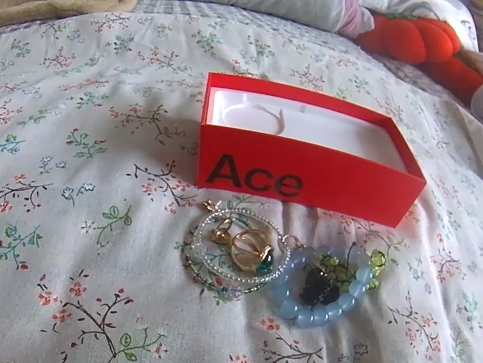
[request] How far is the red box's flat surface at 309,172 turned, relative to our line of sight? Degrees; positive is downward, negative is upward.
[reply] 40
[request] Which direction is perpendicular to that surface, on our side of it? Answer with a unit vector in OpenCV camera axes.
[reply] [-0.03, 0.67, -0.74]
